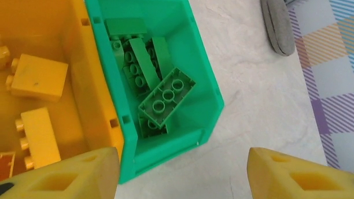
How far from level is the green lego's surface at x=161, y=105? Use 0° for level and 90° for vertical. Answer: 29 degrees
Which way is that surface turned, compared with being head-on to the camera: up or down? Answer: Up
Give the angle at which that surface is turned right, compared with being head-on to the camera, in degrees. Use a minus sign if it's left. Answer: 0
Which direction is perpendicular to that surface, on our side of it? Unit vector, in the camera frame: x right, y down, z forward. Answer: [0.06, -0.27, -0.96]
